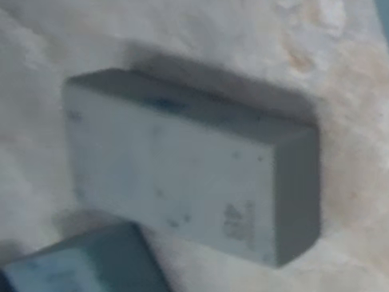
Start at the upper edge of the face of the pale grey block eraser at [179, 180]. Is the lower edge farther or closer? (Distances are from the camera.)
Farther
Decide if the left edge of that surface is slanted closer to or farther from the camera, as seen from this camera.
Farther from the camera
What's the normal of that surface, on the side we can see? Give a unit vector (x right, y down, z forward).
(-0.76, 0.35, -0.55)
